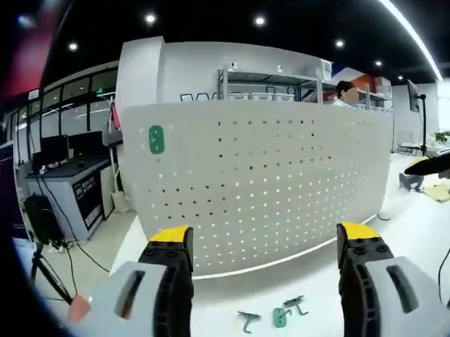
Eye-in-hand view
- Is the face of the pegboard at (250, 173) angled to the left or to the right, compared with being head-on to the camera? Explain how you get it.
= Normal (right, down, forward): (0.15, 0.24, -0.96)
Result: right
